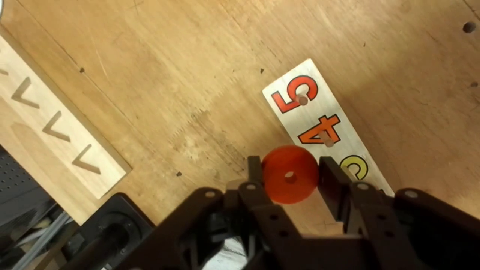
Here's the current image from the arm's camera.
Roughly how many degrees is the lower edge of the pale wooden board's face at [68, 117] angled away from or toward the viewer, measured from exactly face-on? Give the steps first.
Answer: Normal (right, down, forward): x=-0.16, y=0.20, z=-0.97
Result: away by 12°
